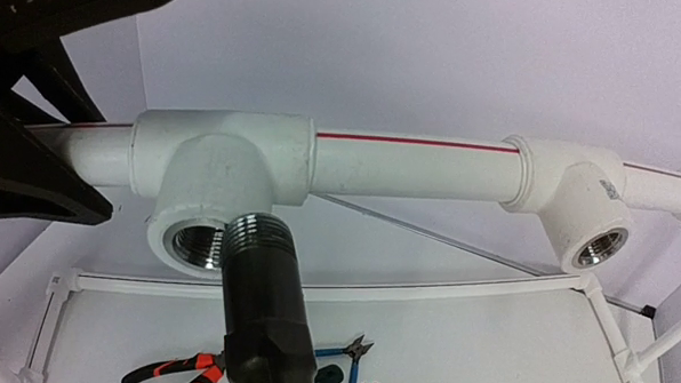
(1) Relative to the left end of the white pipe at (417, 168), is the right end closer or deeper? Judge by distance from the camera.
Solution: deeper
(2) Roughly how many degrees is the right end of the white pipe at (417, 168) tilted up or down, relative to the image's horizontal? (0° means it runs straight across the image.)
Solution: down by 4°
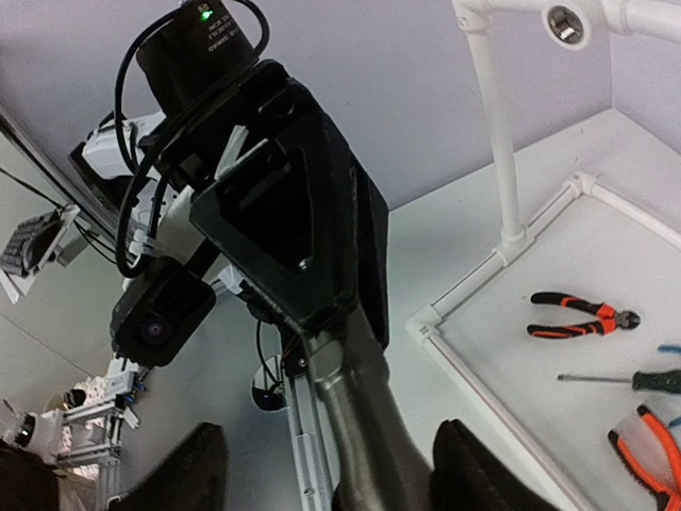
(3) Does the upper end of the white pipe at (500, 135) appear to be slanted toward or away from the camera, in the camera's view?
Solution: toward
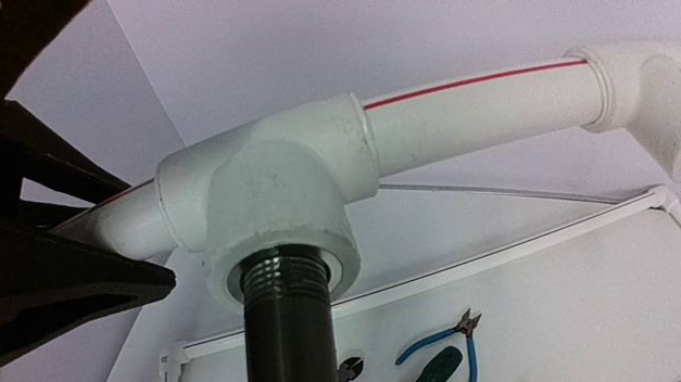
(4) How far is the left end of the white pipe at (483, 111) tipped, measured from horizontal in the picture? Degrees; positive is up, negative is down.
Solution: -14
